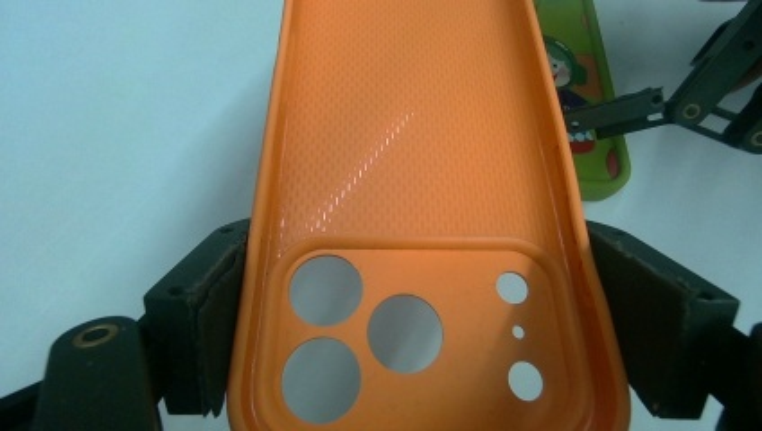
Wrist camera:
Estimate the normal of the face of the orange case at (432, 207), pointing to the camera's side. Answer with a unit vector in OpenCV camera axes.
x=0.06, y=-0.36, z=-0.93
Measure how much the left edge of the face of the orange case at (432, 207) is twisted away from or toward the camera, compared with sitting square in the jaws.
3 degrees toward
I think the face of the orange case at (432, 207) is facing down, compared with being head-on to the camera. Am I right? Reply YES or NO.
NO
